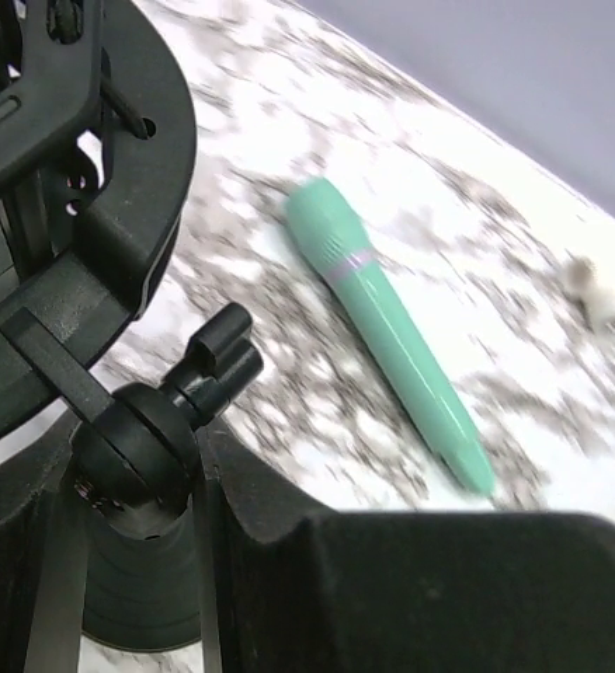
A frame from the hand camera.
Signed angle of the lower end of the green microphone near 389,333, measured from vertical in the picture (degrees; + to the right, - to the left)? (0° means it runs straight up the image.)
31

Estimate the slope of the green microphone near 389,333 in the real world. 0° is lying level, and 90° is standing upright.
4°

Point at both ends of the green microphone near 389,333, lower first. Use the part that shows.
486,494 and 300,187

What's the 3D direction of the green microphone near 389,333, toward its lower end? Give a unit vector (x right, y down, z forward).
x=0.49, y=0.87, z=-0.05

